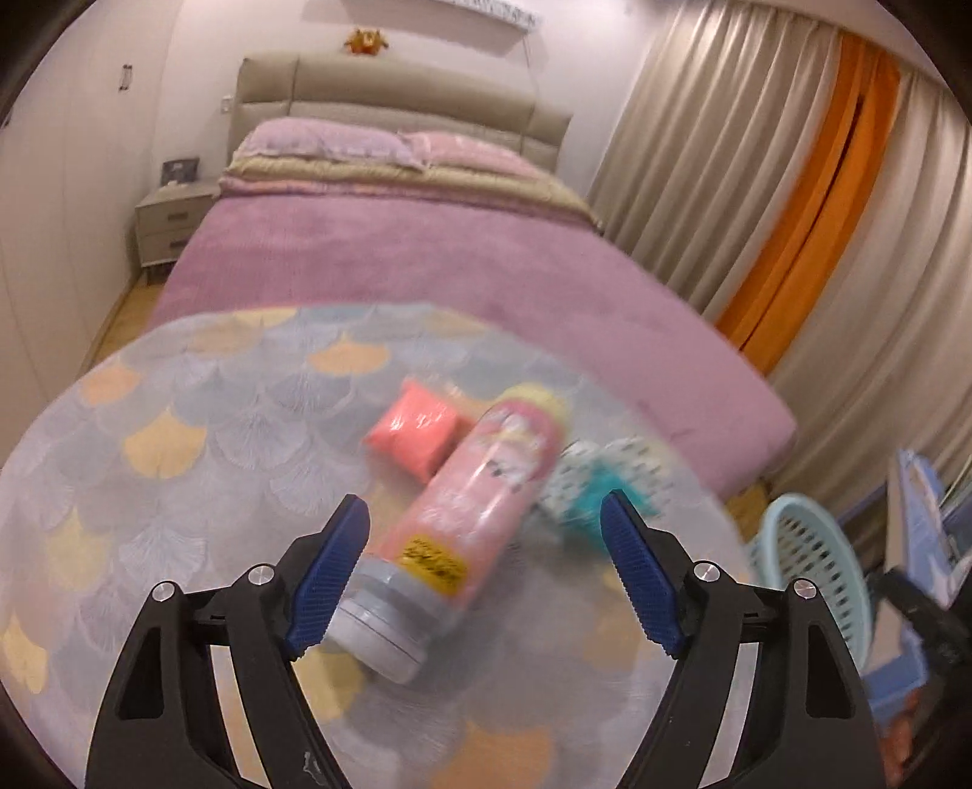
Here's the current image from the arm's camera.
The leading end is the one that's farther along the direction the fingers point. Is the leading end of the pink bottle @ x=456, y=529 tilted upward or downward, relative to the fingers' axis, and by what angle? 24 degrees upward.
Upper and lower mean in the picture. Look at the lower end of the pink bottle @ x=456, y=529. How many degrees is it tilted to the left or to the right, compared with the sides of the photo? 35 degrees to the left.
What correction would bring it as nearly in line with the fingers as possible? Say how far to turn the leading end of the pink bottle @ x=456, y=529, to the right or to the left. Turn it 30 degrees to the left.
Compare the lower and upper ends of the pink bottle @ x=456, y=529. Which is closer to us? The lower end.
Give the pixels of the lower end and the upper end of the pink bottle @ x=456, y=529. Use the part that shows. x=361, y=661 and x=547, y=390
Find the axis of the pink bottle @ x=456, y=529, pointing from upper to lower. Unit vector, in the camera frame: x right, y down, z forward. [-0.46, 0.55, -0.70]
